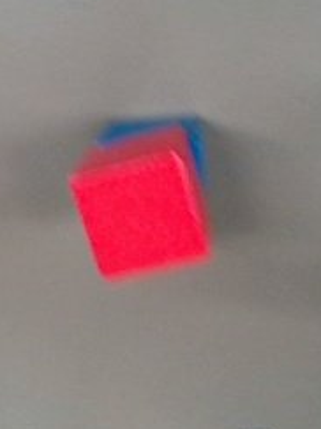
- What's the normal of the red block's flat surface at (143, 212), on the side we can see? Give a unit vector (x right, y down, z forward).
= x=-0.06, y=0.32, z=-0.94
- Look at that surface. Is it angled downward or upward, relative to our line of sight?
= Downward
